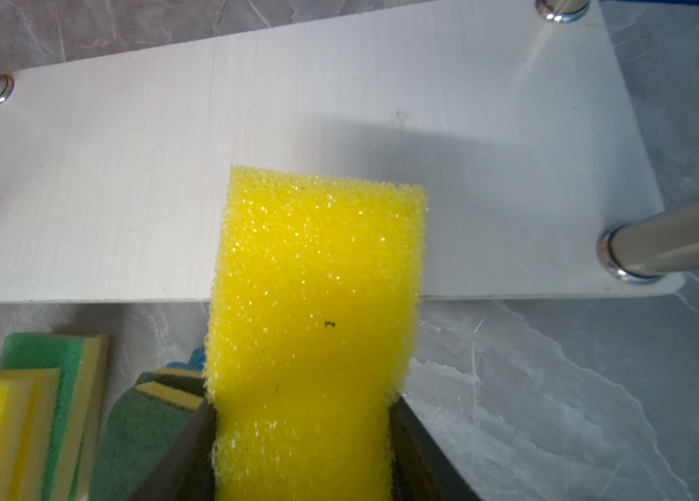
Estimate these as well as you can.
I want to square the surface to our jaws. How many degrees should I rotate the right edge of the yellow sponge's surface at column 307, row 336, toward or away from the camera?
0°.
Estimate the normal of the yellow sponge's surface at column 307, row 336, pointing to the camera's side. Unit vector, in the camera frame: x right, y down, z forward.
[0.15, -0.15, -0.98]
